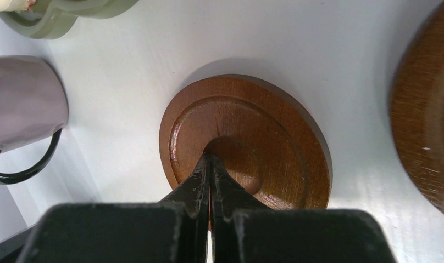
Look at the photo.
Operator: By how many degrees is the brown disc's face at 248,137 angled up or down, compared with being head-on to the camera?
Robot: down by 19°
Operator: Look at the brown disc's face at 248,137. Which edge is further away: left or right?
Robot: the left edge
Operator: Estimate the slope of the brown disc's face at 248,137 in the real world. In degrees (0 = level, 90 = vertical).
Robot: 3°
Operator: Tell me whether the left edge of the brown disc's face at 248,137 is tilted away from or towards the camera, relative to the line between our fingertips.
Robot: away from the camera
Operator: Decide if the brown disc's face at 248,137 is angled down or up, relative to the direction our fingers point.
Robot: up
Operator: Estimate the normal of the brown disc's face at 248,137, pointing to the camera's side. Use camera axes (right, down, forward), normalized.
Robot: x=-0.51, y=0.27, z=-0.82
